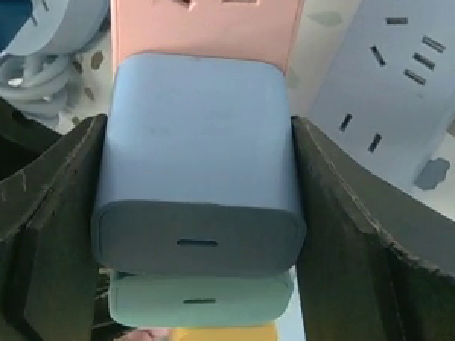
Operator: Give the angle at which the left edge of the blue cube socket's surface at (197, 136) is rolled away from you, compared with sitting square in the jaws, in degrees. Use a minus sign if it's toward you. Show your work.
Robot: Normal (right, down, forward): (0.13, -0.50, -0.86)
Line between the fingertips: (1.00, 0.00, 0.04)
Result: -6
